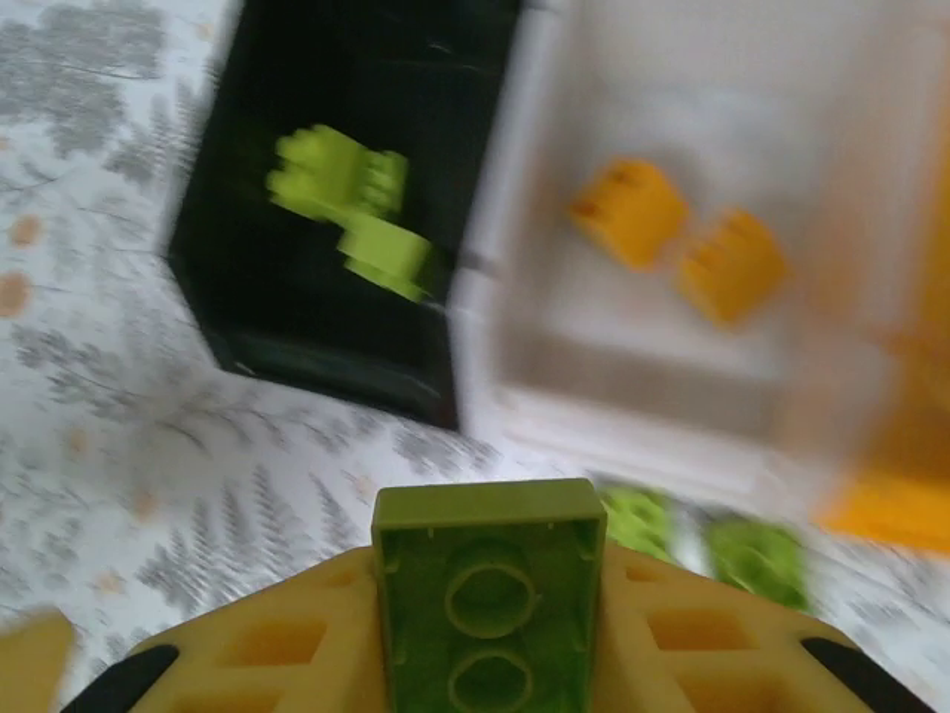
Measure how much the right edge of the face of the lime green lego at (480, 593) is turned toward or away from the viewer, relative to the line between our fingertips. away from the viewer by 3°
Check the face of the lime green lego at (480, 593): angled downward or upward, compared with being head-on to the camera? downward
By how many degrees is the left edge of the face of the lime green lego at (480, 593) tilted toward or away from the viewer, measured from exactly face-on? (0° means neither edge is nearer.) toward the viewer by 4°
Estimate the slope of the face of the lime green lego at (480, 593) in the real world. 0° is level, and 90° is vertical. 28°
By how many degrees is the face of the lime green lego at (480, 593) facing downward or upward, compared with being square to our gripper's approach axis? upward by 11°
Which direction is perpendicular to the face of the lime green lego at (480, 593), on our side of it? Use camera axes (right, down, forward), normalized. x=0.04, y=0.24, z=-0.97
